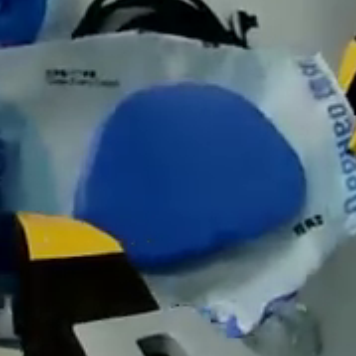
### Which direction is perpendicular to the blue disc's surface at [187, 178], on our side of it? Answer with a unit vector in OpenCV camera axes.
[0.44, -0.32, -0.84]

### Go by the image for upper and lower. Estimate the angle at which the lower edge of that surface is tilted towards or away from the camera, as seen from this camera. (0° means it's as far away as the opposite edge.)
towards by 22 deg

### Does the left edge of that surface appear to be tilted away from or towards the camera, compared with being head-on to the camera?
towards

